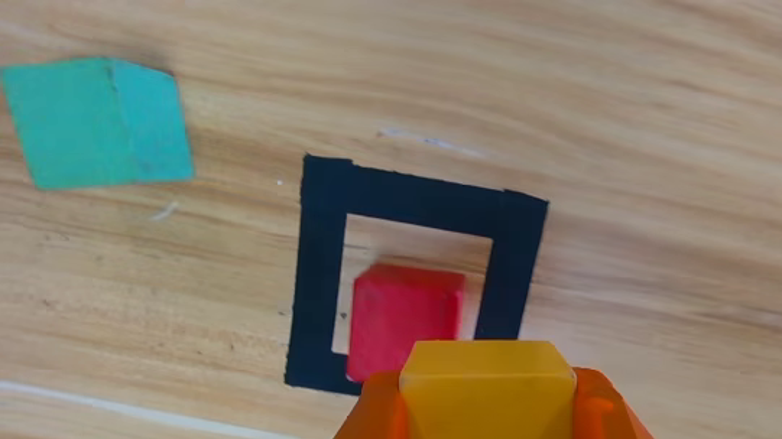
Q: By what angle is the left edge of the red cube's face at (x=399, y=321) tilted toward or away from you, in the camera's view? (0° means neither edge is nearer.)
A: Away from me by 11°.
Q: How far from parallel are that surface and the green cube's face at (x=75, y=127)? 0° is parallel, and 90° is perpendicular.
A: 3°.
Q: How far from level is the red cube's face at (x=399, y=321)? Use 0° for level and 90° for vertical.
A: 3°.
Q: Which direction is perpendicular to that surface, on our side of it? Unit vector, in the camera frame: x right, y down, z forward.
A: x=-0.20, y=0.05, z=-0.98
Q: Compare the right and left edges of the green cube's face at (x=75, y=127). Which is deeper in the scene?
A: The left edge.
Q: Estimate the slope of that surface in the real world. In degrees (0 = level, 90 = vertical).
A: 0°.
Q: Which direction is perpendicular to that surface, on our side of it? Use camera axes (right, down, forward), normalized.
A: x=-0.17, y=0.08, z=-0.98
